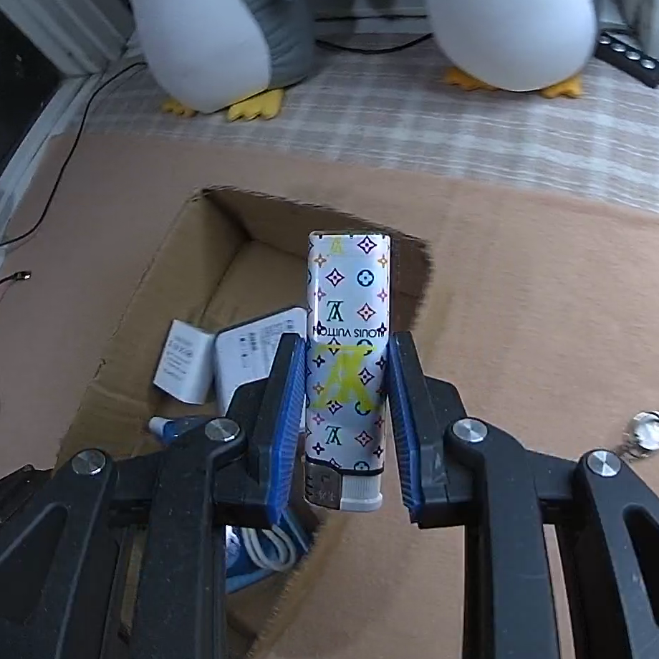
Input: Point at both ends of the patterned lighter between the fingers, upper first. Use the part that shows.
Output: (x=344, y=233) and (x=348, y=511)
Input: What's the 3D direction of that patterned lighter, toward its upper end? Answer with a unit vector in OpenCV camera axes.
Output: [-0.01, -1.00, -0.01]
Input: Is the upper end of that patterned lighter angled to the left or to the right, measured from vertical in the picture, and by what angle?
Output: left by 1 degree
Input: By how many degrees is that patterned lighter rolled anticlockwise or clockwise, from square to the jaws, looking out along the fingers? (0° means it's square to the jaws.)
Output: anticlockwise by 1 degree
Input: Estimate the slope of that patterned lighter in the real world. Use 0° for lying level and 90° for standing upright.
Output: 16 degrees
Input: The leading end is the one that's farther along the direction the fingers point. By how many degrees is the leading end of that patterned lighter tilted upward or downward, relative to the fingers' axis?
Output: up by 63 degrees
